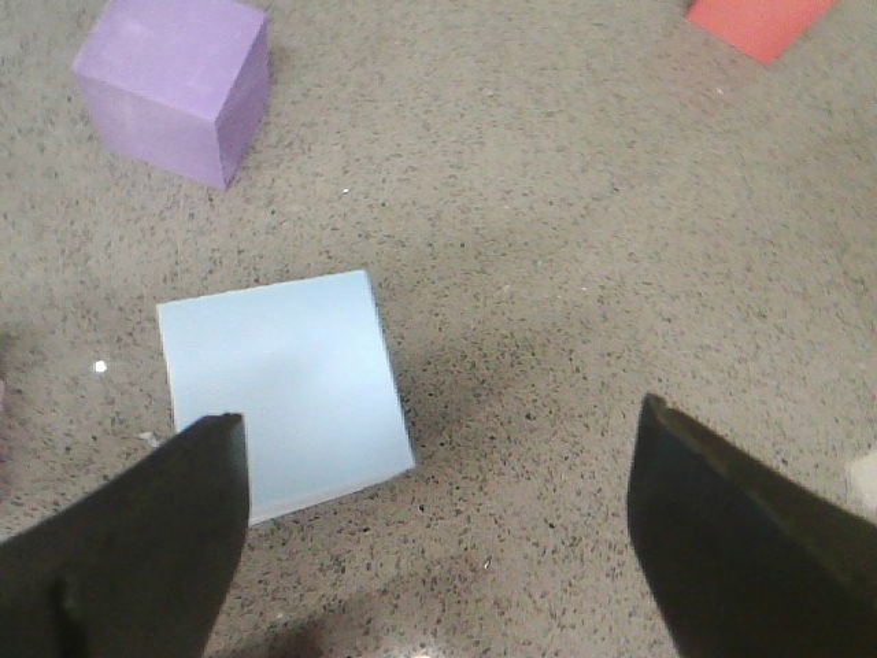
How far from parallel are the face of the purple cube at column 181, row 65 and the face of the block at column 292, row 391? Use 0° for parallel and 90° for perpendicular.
1°
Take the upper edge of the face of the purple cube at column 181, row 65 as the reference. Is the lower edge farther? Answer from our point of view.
no
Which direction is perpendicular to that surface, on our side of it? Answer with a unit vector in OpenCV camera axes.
[0.22, -0.27, -0.94]
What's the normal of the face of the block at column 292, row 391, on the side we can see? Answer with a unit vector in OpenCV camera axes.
[0.22, -0.28, -0.93]
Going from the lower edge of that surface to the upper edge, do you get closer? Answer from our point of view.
no
